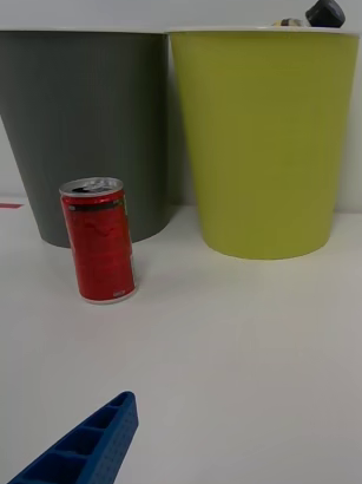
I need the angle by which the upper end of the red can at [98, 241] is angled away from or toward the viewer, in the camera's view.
22 degrees toward
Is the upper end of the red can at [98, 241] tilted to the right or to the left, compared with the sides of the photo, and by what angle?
12 degrees left
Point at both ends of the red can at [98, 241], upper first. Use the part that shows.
[85, 178] and [111, 302]
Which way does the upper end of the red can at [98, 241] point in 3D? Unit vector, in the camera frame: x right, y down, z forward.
[-0.10, -0.91, -0.40]
